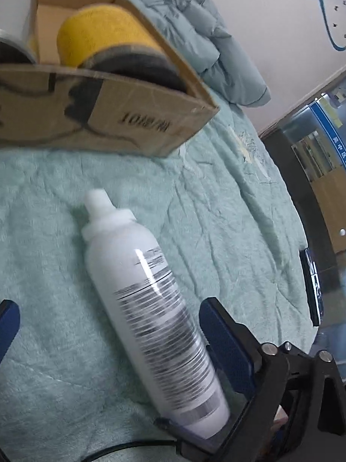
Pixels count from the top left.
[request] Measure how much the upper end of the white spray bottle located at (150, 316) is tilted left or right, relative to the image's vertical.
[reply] 25 degrees left
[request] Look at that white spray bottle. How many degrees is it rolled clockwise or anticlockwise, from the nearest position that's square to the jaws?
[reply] 28 degrees anticlockwise
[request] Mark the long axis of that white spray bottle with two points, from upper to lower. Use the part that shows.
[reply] (91, 190) and (206, 438)
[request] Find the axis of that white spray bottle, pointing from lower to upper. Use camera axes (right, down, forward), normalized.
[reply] (-0.46, -0.88, 0.13)
